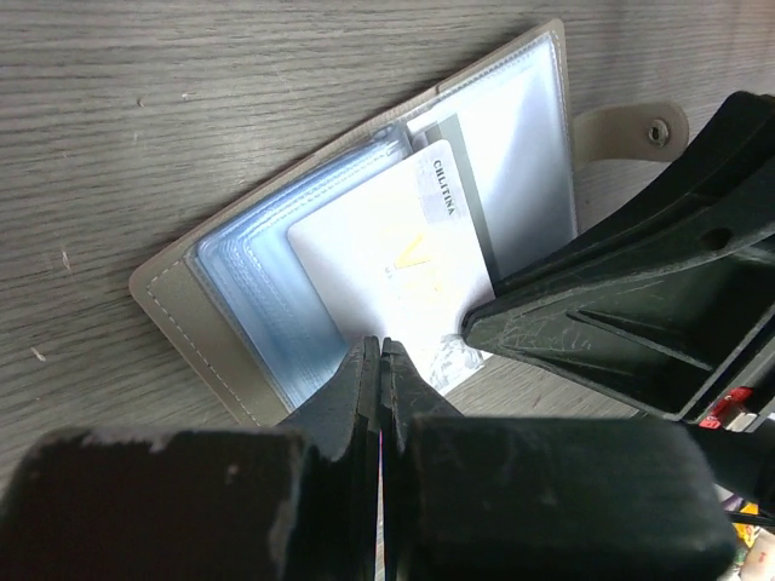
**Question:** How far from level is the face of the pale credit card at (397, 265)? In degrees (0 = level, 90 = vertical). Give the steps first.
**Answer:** Normal (right, down, forward): x=0.51, y=0.32, z=-0.80
Up: x=0.59, y=0.28, z=-0.75
Result: 6°.

